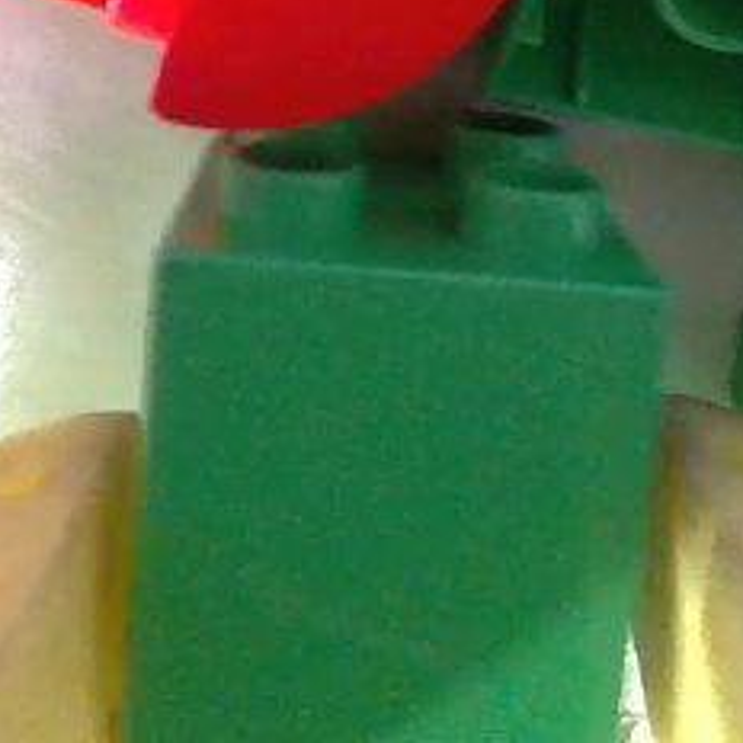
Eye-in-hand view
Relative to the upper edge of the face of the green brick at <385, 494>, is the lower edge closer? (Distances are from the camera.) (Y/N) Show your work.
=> Normal (right, down, forward): x=-0.01, y=0.38, z=-0.92
Result: N
